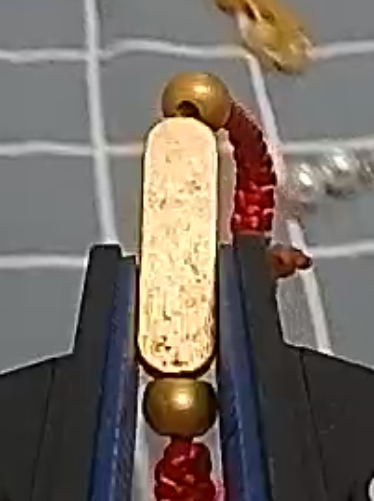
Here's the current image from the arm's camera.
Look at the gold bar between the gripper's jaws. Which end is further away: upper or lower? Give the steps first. Ends: upper (184, 116); lower (177, 377)
Axis, lower to upper (right, down, forward): (0.02, -0.84, 0.54)
Result: The upper end
